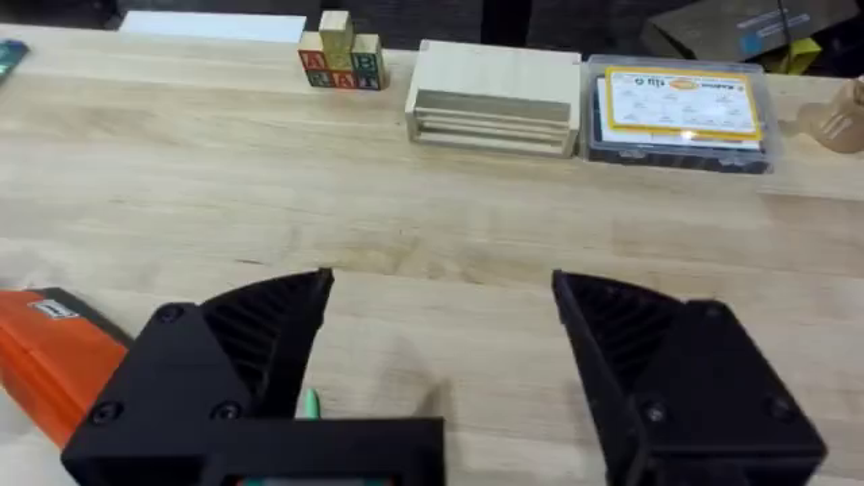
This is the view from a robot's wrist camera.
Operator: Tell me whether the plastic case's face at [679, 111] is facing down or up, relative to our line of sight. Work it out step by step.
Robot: Normal (right, down, forward): [-0.04, -0.44, -0.90]
Result: up
